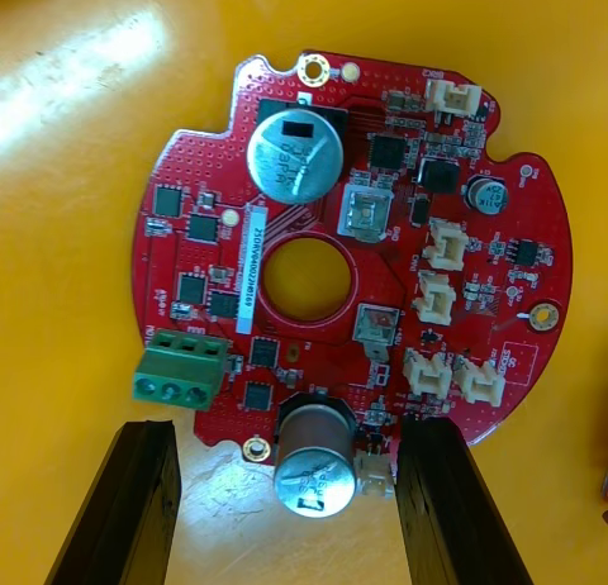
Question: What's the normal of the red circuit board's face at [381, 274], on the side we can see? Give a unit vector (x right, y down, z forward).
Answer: x=-0.03, y=0.37, z=-0.93

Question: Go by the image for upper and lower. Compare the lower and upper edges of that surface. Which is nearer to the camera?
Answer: Upper

